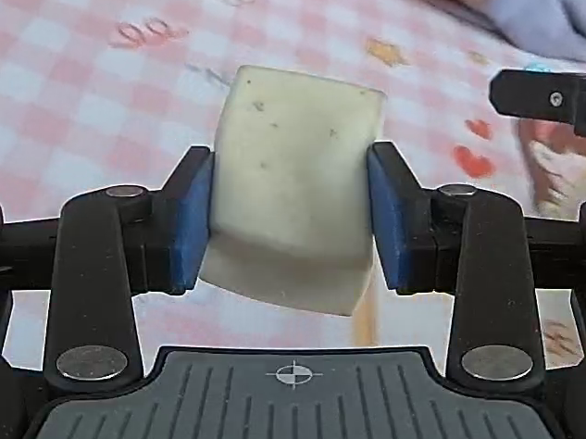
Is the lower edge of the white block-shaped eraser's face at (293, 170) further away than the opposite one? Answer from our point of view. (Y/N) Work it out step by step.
Normal (right, down, forward): x=-0.03, y=-0.32, z=-0.95
Result: N

